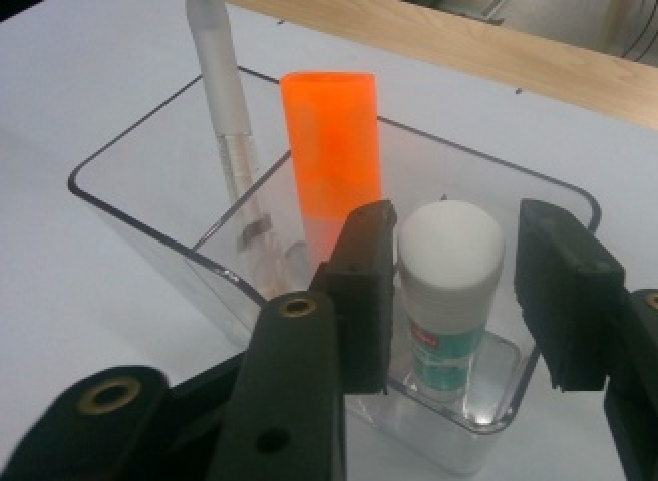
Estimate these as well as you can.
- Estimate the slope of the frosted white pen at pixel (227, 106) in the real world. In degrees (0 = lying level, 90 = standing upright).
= 62 deg
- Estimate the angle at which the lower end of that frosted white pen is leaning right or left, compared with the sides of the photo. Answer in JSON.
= {"direction": "right", "degrees": 13}
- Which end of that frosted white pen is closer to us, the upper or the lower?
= upper
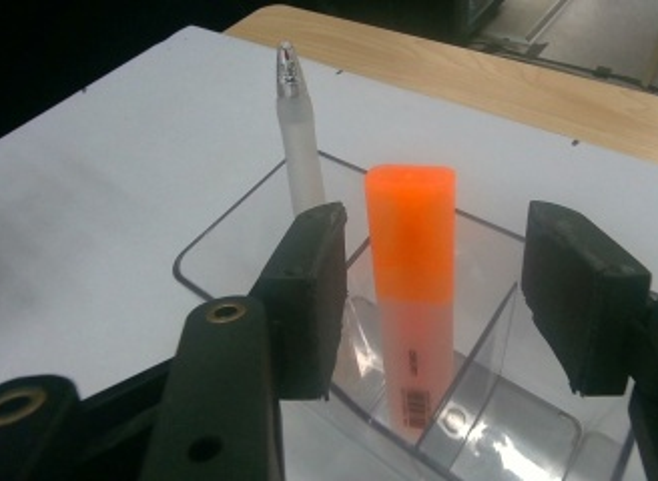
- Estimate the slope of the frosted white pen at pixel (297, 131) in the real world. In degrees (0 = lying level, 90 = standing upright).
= 58 deg
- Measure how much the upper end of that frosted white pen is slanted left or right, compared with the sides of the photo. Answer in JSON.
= {"direction": "left", "degrees": 8}
